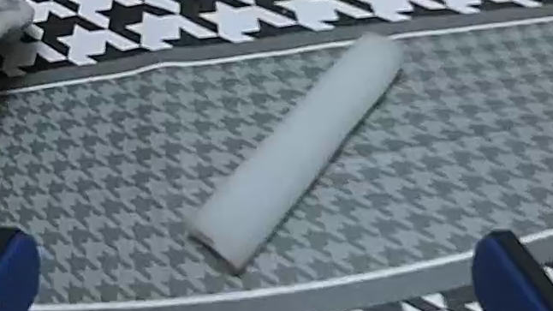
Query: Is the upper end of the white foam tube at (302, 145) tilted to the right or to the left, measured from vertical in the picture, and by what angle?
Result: 39 deg right
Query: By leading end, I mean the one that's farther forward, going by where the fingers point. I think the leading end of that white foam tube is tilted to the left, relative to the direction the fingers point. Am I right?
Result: no
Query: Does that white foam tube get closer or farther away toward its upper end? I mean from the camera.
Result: farther away
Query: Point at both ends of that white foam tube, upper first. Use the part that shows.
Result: (388, 36) and (213, 252)
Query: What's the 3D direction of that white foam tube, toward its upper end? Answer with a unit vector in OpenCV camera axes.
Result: [0.58, -0.69, 0.44]
